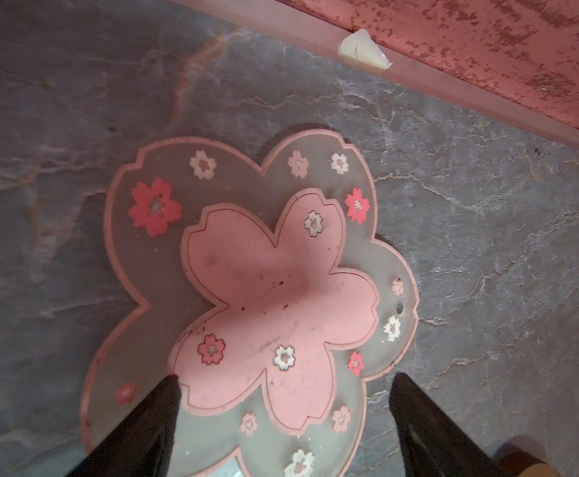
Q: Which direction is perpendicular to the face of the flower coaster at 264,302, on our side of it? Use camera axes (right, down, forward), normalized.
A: [0.42, -0.03, -0.90]
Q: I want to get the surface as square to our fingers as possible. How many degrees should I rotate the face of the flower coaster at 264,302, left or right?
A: Turn it left by 27°.
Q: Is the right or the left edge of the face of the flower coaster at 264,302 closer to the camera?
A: The left edge.
